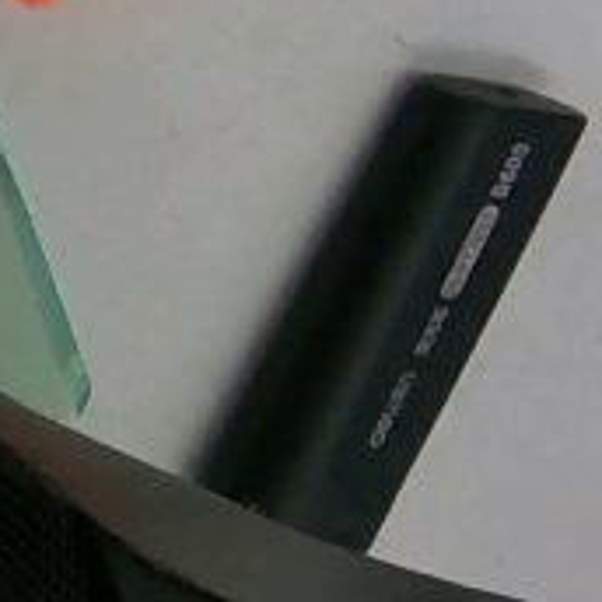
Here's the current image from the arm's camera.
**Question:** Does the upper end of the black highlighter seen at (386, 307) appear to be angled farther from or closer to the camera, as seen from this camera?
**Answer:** Closer.

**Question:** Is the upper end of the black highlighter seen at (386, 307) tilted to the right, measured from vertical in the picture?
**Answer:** Yes.

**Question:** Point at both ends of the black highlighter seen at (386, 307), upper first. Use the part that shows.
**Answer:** (499, 79) and (277, 525)

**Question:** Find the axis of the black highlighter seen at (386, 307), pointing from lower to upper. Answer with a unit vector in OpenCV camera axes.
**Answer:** x=0.38, y=-0.87, z=-0.30

